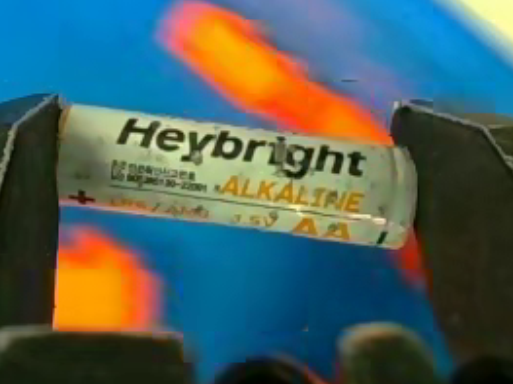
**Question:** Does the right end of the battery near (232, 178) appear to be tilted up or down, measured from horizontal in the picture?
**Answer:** Down

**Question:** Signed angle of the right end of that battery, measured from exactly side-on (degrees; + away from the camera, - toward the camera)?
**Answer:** 3

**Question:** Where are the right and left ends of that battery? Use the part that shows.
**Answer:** (414, 210) and (57, 147)

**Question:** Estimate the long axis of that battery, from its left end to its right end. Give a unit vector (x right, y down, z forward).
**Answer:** x=0.98, y=0.17, z=0.08

